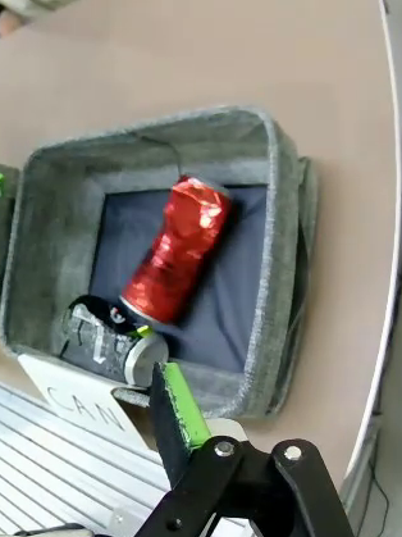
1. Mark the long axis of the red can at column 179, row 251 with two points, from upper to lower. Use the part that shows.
column 210, row 182 and column 147, row 319
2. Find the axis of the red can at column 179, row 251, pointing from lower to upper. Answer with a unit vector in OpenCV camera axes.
x=0.44, y=-0.89, z=-0.11
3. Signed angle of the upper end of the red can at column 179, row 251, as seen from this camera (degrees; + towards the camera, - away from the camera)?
6
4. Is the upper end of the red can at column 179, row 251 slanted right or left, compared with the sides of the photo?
right
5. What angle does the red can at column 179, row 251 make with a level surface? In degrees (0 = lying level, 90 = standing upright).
5 degrees
